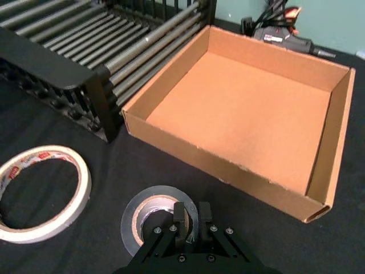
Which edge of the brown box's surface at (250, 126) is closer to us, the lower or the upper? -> lower
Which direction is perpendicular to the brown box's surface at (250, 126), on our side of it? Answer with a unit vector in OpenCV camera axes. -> (0.02, -0.60, -0.80)
